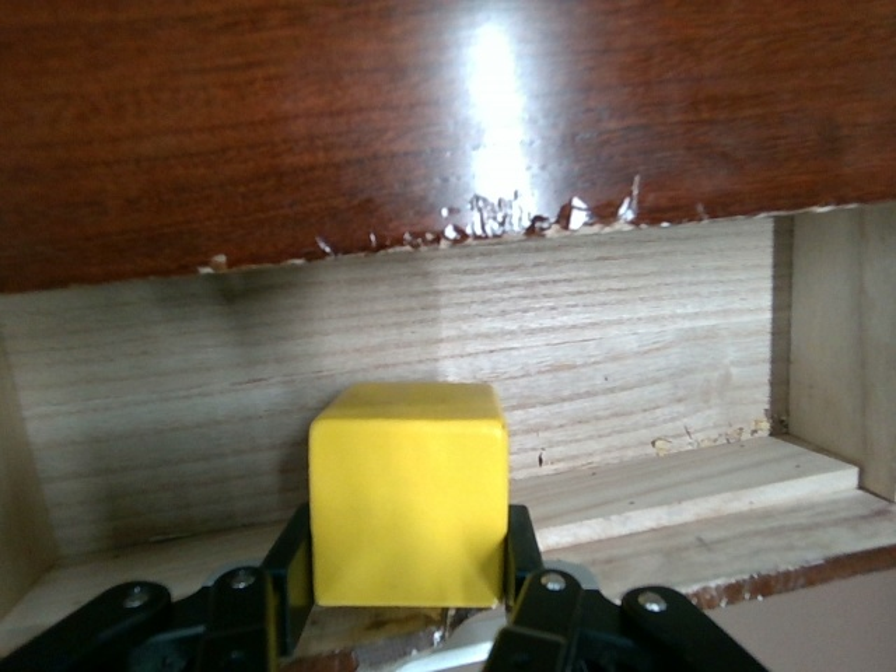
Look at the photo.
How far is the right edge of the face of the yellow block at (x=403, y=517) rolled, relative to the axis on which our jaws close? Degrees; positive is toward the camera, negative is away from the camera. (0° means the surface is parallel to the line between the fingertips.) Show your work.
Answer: Normal (right, down, forward): x=0.02, y=0.05, z=-1.00
Line between the fingertips: x=1.00, y=-0.01, z=0.00
Result: -1
